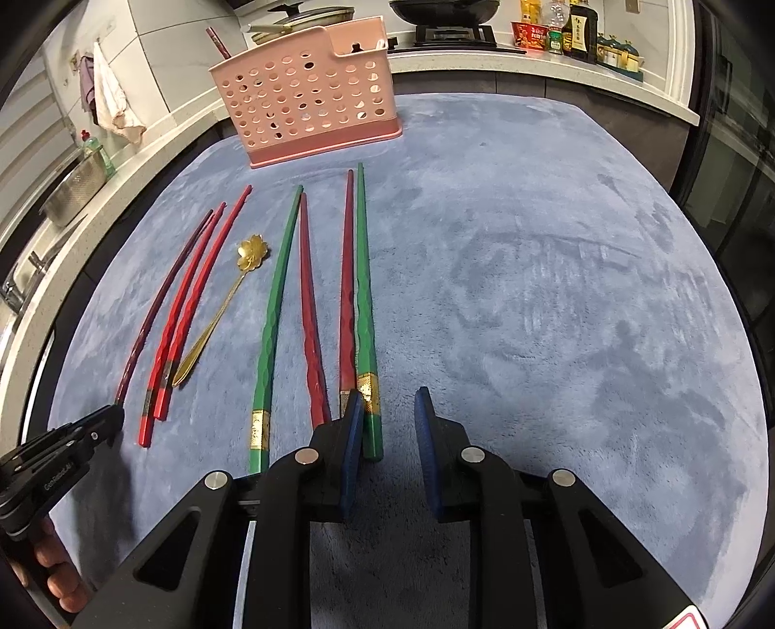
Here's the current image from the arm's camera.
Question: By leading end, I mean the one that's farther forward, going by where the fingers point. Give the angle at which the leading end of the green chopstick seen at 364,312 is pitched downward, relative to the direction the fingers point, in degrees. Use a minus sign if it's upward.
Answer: -42

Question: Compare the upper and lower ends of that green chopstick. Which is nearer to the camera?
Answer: Lower.

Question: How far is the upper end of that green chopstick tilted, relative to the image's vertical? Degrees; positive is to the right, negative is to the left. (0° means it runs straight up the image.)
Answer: -3

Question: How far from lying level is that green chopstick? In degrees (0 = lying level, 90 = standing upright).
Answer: 1°.

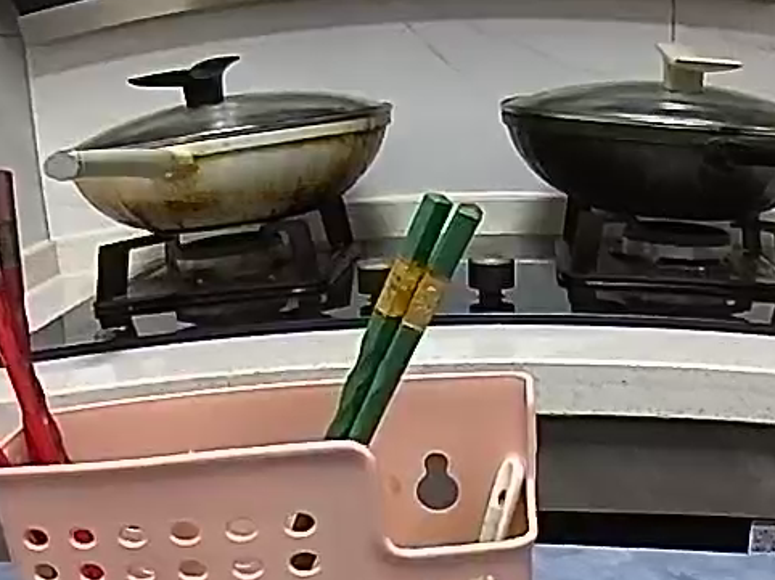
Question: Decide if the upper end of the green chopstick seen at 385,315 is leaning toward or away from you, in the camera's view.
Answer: Toward.

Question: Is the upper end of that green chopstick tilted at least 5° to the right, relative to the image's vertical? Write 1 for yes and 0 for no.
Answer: 1

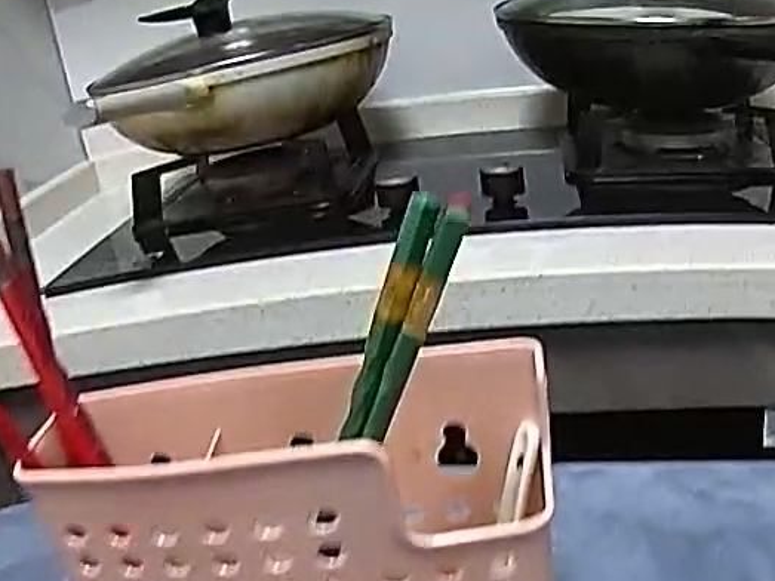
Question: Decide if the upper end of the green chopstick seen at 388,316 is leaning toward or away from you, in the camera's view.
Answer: Toward.

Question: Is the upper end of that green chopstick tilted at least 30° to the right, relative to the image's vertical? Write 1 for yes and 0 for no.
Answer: 0

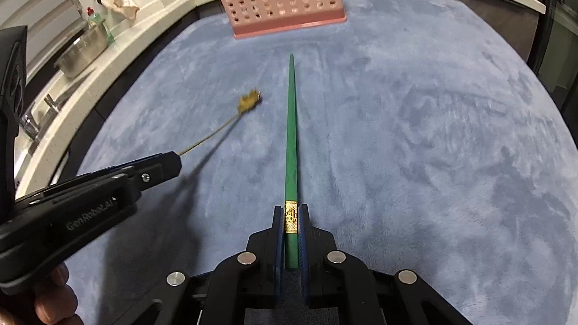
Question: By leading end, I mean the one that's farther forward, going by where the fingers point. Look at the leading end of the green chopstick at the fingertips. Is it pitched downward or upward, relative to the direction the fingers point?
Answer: Up.

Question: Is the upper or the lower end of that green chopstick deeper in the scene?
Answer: Upper.

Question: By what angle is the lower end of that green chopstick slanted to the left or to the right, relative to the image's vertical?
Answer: 0°.

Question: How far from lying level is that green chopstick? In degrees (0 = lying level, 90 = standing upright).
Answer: 5°.

